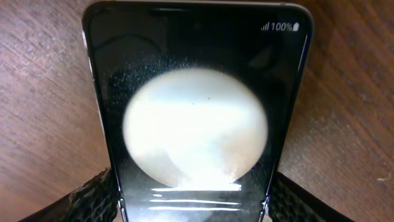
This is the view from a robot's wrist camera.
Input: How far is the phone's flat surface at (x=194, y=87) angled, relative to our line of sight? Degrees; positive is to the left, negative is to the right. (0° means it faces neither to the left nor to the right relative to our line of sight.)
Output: 1
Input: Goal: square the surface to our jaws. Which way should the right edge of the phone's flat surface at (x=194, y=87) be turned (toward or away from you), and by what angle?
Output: 0 degrees
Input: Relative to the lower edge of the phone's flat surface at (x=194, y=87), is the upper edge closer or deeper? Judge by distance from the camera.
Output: closer
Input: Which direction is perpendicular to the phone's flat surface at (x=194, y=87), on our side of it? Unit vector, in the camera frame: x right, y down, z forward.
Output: x=0.00, y=0.38, z=-0.93
